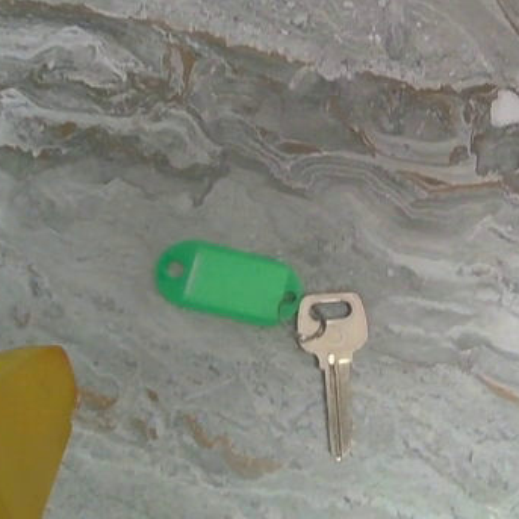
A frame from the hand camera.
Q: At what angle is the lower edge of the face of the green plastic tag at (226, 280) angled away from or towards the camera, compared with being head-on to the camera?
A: 8 deg towards
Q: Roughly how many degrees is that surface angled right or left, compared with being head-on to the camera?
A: 0 deg
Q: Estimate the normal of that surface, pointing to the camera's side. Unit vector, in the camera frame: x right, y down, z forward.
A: [0.06, -0.17, -0.98]
